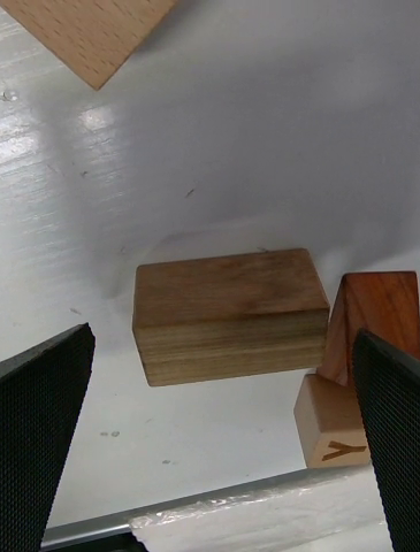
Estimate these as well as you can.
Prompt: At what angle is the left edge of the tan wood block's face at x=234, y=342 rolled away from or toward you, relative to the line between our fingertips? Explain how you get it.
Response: Normal (right, down, forward): x=0.05, y=0.62, z=-0.78
Line between the fingertips: x=1.00, y=0.01, z=-0.07
Result: 6° toward

